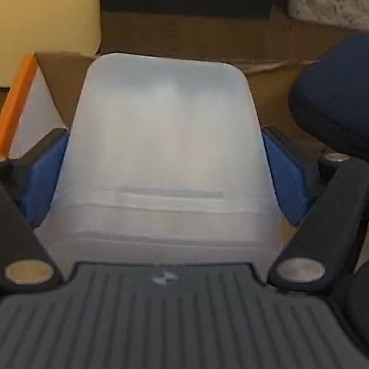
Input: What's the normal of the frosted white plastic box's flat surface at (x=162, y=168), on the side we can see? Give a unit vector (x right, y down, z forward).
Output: [0.10, -0.60, -0.80]
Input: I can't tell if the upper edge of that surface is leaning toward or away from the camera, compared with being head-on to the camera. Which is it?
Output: Away from the camera
